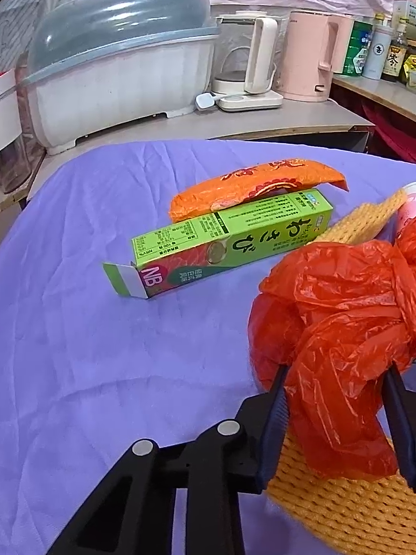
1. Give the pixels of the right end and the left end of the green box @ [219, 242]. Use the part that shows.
[332, 209] and [109, 285]
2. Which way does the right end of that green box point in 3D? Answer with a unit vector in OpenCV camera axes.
[0.93, -0.34, 0.14]
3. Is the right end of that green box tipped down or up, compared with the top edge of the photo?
up
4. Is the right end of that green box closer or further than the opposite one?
further
